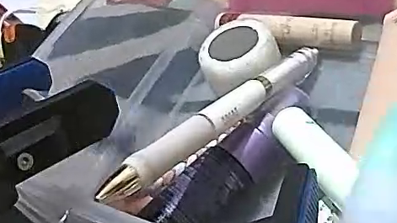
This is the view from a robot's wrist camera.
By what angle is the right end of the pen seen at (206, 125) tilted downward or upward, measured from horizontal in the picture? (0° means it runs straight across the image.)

34° upward.

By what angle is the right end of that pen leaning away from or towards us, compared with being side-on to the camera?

47° away from us.

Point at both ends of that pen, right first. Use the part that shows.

(318, 51) and (96, 200)

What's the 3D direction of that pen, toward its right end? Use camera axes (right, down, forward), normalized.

x=0.62, y=-0.38, z=0.69

